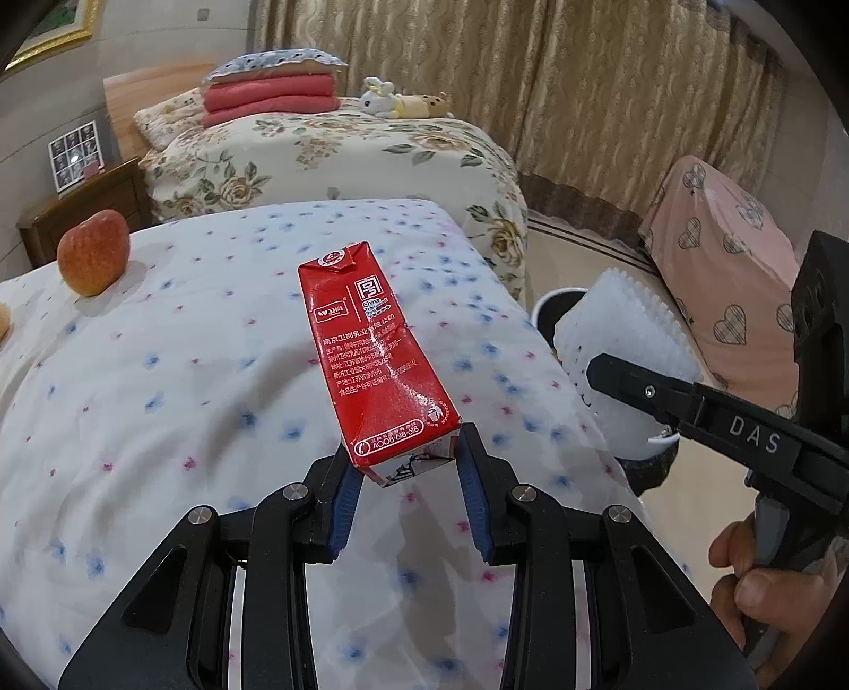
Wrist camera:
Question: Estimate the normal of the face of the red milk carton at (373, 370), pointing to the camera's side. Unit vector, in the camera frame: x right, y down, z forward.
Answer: [-0.03, -0.54, -0.84]

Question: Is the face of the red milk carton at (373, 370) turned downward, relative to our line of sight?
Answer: no

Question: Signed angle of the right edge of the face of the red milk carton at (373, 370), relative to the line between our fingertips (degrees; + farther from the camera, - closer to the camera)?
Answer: -5

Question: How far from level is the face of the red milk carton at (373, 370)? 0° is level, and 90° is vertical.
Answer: 15°

